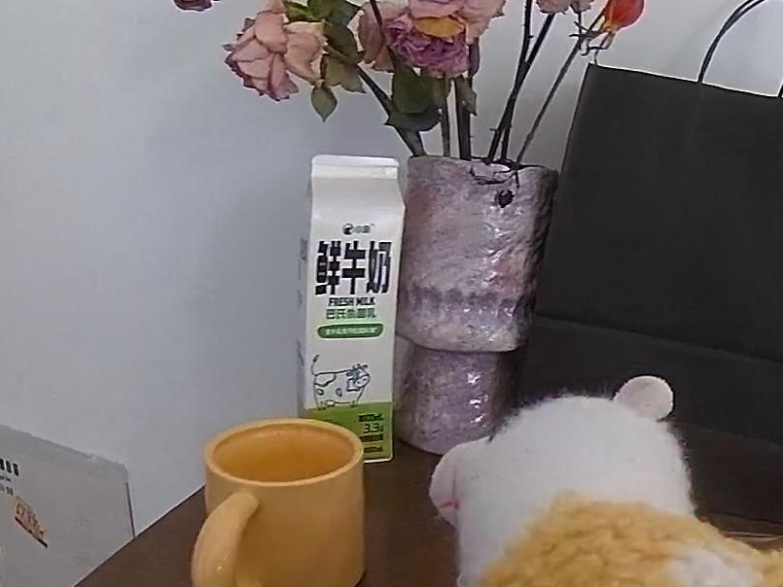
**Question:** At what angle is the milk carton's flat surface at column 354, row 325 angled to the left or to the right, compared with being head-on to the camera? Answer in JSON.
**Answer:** {"direction": "right", "degrees": 10}

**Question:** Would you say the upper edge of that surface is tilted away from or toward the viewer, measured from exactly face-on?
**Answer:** toward

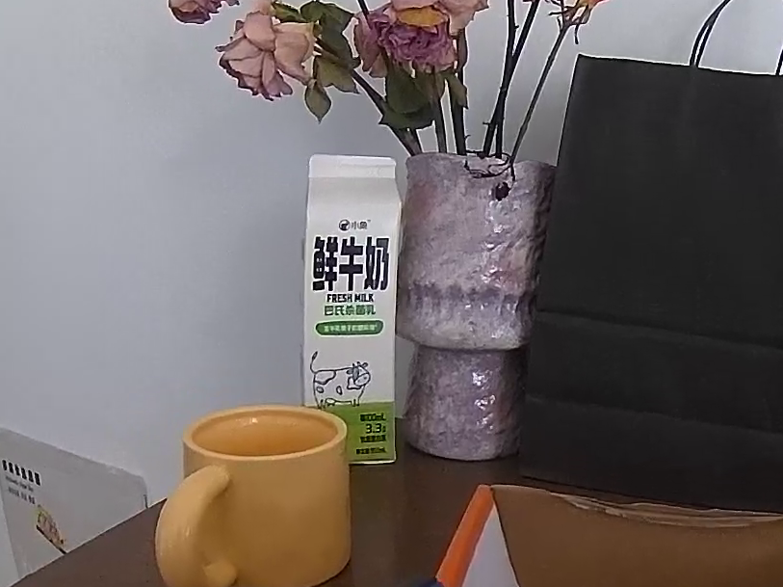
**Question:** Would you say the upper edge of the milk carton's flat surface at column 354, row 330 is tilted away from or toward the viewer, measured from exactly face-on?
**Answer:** toward

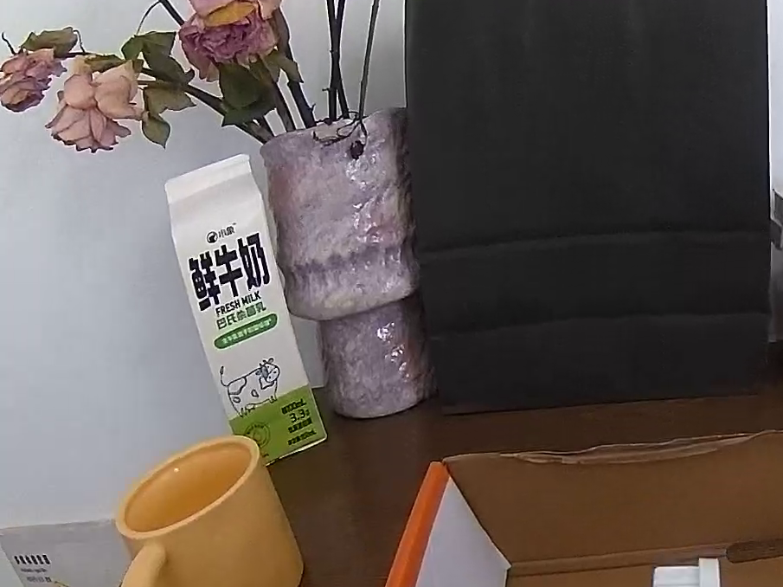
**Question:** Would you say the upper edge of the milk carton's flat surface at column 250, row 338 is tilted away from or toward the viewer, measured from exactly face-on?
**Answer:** toward

